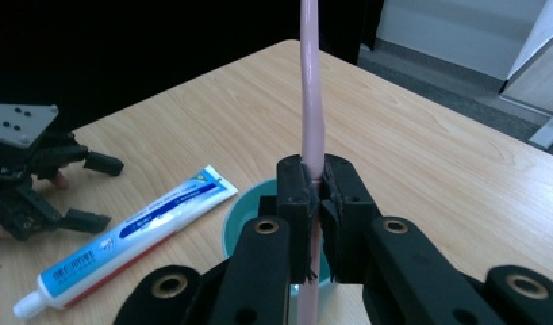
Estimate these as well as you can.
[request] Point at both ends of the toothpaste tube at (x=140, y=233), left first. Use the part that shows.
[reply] (x=17, y=317) and (x=226, y=174)
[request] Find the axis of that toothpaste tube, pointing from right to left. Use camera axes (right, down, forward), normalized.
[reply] x=-0.68, y=0.51, z=-0.52
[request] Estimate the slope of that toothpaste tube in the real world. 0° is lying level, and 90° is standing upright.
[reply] 5 degrees
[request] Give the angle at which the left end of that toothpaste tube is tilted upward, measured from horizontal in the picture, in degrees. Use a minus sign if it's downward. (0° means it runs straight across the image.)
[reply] -34
